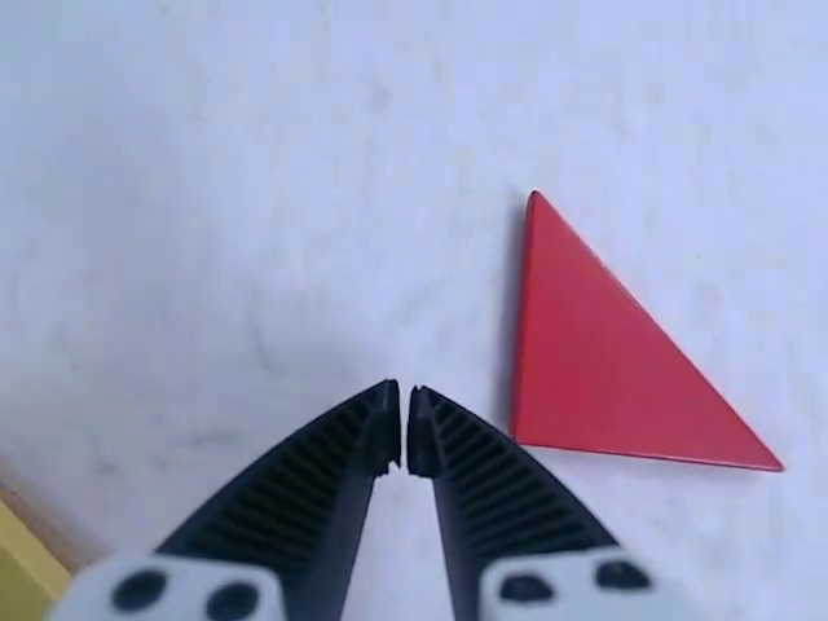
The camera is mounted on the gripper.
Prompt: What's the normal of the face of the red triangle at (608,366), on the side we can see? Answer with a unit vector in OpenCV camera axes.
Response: [0.01, -0.14, -0.99]

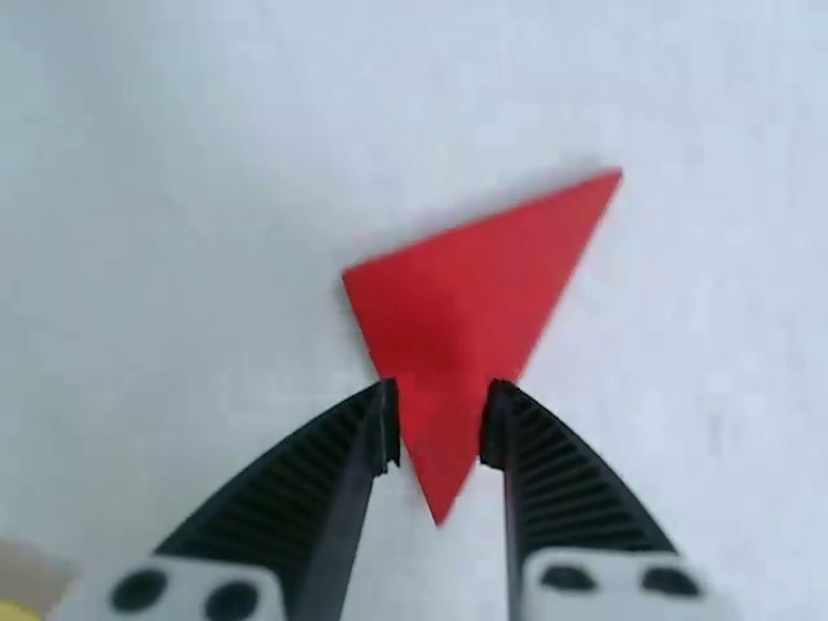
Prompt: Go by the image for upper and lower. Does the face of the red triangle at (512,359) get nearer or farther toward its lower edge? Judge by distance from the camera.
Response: farther

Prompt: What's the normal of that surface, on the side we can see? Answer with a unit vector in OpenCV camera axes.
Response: [-0.03, 0.22, -0.98]

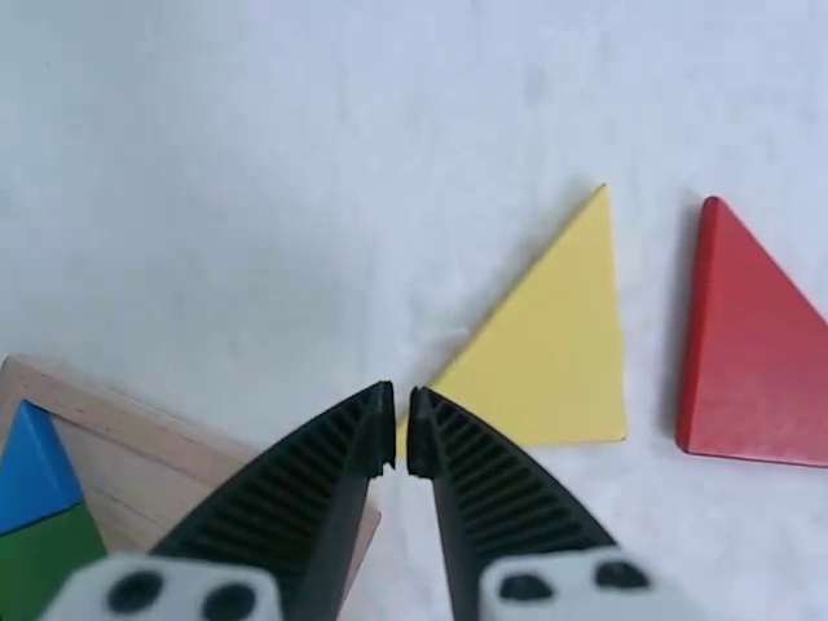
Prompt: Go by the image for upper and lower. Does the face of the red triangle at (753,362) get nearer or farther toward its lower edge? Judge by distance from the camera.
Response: farther

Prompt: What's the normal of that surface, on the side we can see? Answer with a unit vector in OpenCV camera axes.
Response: [-0.10, 0.08, -0.99]

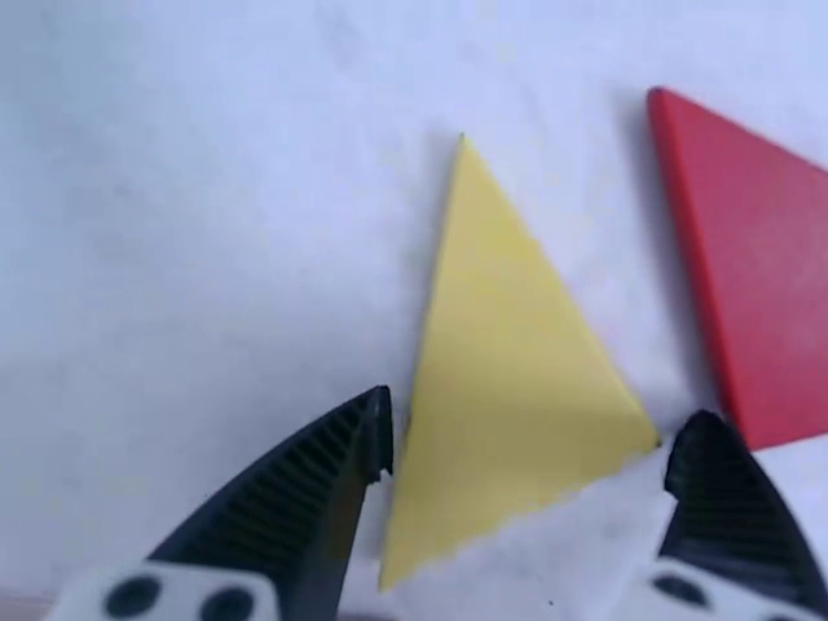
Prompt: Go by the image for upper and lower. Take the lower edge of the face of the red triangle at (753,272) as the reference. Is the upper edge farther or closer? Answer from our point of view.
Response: closer

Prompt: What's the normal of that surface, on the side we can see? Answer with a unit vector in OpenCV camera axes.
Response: [-0.15, 0.30, -0.94]

